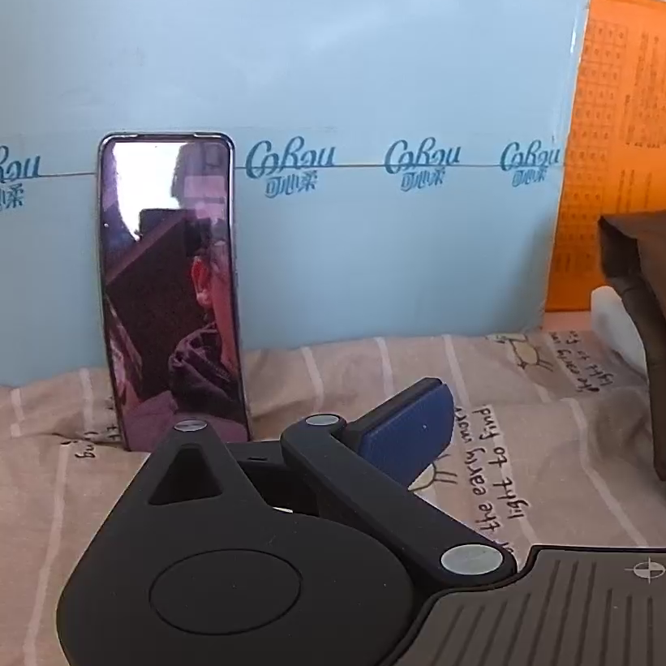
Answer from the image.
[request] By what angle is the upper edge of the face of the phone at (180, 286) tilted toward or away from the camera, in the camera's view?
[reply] 4° toward
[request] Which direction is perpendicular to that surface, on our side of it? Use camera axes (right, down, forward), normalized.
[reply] [0.25, 0.14, -0.96]
